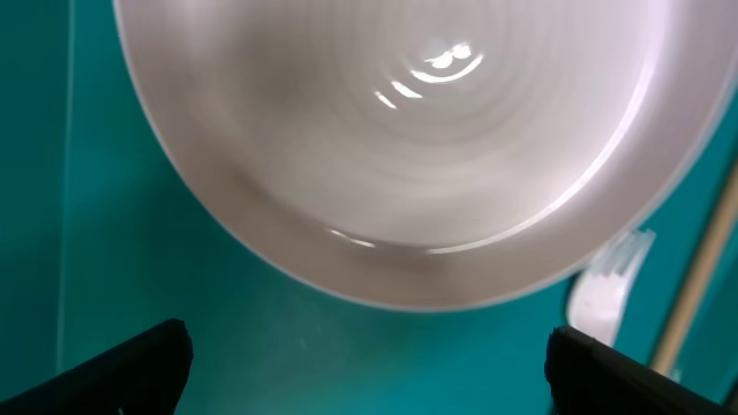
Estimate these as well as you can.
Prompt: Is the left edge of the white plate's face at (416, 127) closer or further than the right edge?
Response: closer

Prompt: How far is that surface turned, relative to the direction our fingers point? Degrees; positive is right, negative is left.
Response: 6

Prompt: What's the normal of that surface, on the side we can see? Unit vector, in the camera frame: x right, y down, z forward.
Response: x=0.10, y=0.23, z=-0.97

